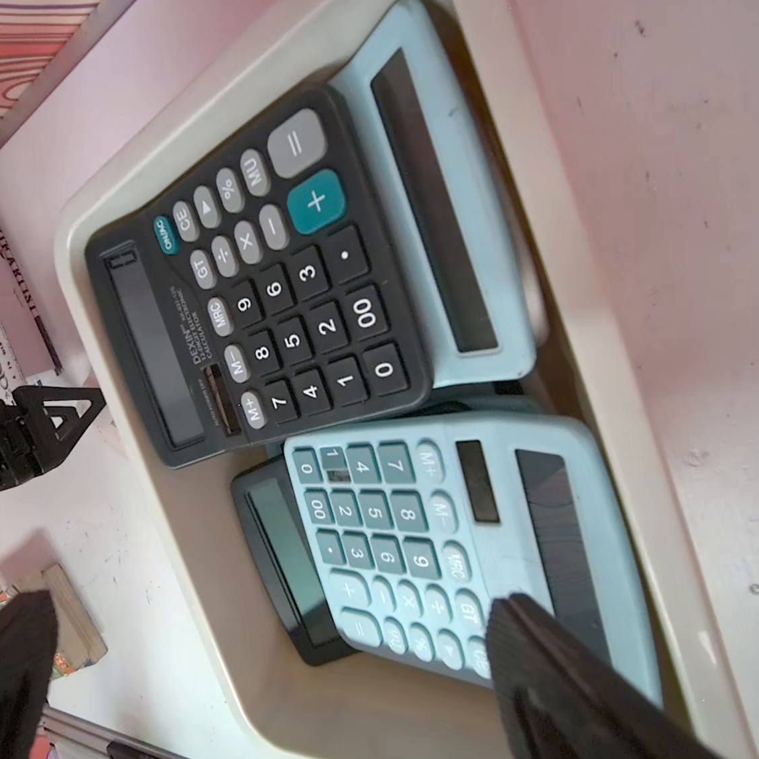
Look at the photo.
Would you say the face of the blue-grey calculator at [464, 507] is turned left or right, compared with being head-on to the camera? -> Left
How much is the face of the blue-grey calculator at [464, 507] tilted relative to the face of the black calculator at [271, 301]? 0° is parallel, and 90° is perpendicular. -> 12 degrees
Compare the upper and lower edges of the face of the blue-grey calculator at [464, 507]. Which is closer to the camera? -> Upper
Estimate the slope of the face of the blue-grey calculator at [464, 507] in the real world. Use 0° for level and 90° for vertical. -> 9 degrees
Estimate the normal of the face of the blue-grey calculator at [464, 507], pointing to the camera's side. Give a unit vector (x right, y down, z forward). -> [-0.46, 0.26, -0.85]
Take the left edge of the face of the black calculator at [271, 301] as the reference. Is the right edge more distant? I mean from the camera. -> No
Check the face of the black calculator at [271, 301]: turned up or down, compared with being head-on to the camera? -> Down
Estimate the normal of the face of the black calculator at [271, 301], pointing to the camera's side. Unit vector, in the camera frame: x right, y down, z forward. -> [-0.27, 0.26, -0.93]
